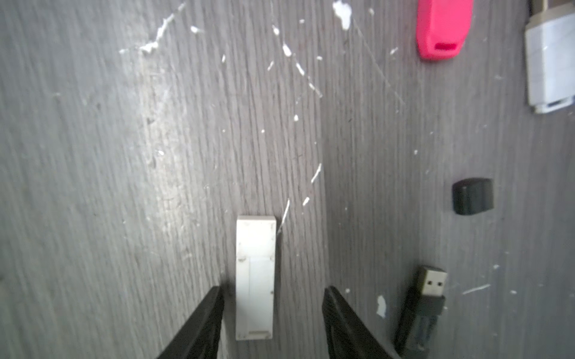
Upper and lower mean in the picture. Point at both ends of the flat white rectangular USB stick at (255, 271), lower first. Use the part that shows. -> (253, 340) and (256, 215)
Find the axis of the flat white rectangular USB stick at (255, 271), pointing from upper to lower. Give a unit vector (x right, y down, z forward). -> x=-0.05, y=0.99, z=0.13
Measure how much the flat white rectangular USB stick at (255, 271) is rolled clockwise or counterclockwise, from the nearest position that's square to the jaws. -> Clockwise by 2 degrees.
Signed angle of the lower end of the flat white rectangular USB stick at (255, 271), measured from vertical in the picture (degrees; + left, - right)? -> 1
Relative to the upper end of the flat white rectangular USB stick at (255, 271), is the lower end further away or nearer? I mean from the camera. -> Further away.
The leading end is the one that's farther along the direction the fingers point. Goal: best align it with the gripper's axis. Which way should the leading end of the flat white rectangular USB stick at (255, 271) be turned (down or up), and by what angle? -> Turn it down by 72 degrees.
